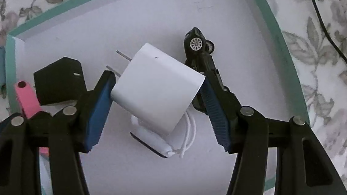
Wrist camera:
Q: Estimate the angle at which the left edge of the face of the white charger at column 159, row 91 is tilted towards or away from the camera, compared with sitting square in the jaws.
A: 6 degrees away from the camera
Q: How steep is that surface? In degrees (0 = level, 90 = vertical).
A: 4 degrees
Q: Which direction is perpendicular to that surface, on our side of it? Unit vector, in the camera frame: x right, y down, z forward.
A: x=-0.02, y=0.01, z=-1.00
